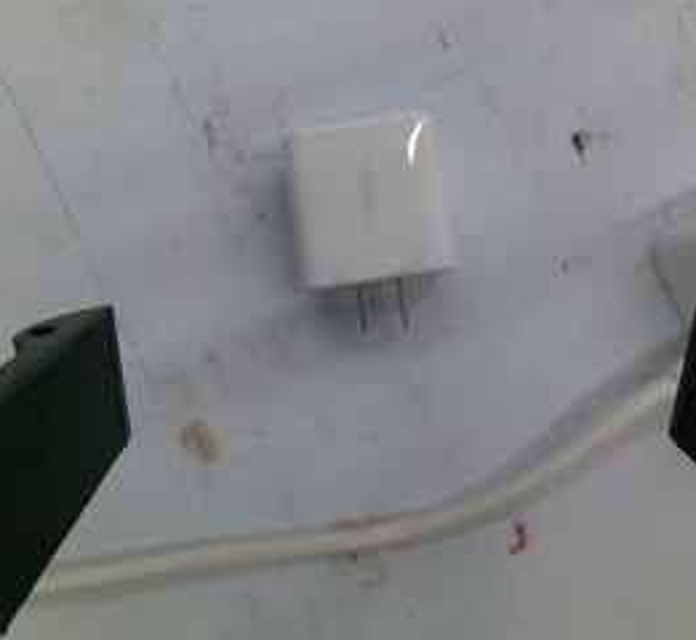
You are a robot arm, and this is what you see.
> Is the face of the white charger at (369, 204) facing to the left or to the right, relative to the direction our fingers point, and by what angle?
1 degree to the left
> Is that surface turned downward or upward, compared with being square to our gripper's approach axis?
Upward
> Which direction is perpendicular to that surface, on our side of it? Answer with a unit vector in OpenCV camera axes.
[-0.02, -0.02, -1.00]
